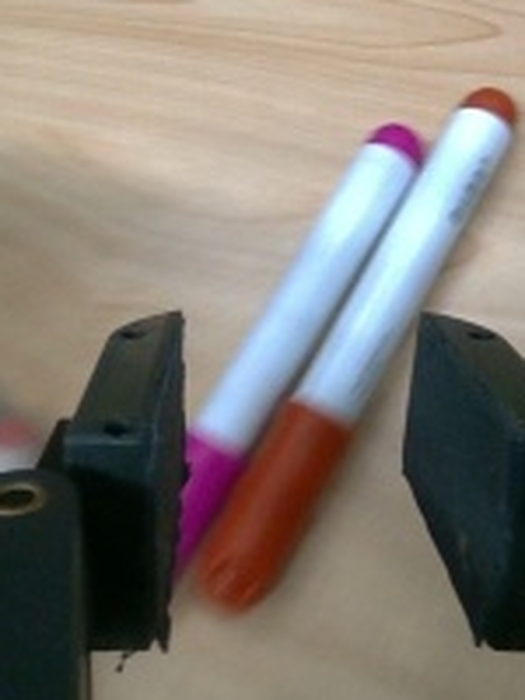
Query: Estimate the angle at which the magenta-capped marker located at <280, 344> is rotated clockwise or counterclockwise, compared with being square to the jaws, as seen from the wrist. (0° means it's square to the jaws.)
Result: Clockwise by 34°.
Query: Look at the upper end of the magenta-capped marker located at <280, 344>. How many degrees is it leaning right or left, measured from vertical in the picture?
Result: Right by 31°.
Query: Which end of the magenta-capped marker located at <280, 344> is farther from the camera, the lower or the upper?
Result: Upper.
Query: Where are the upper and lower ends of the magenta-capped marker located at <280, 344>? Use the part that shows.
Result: <407, 129> and <156, 554>
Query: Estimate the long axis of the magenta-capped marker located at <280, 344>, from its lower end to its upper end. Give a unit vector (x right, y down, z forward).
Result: x=0.50, y=-0.84, z=0.19
